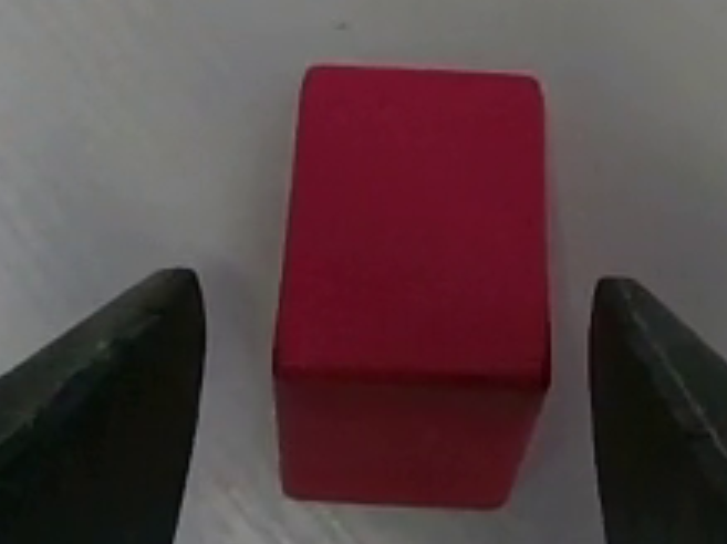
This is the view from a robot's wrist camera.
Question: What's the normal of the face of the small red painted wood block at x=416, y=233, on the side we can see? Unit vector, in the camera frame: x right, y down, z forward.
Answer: [-0.06, -0.42, -0.90]

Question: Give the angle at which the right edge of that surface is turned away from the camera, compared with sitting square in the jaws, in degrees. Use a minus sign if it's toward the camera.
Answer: 0

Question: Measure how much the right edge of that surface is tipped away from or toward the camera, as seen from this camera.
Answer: toward by 2 deg

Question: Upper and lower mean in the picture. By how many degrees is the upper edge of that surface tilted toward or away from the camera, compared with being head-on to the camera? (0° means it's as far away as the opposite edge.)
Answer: away by 27 deg

